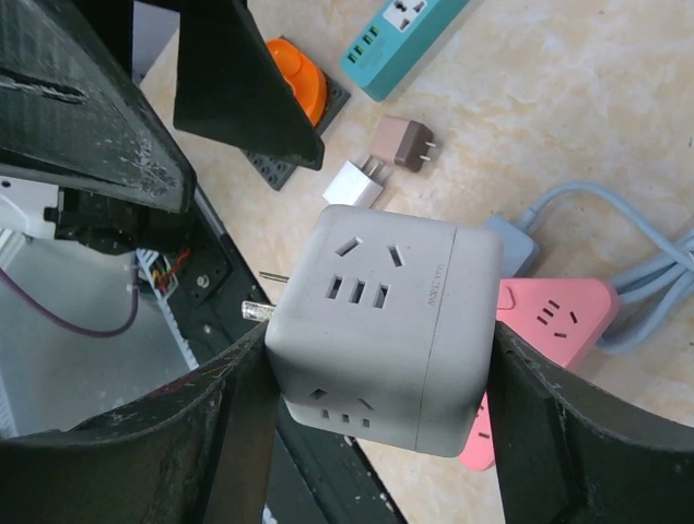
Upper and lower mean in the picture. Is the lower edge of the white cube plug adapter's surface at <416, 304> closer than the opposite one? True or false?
true
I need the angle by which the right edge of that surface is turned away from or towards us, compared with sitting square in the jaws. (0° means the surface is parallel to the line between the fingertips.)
0°
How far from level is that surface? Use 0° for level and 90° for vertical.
41°
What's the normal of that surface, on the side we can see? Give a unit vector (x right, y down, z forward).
(-0.08, -0.65, -0.75)
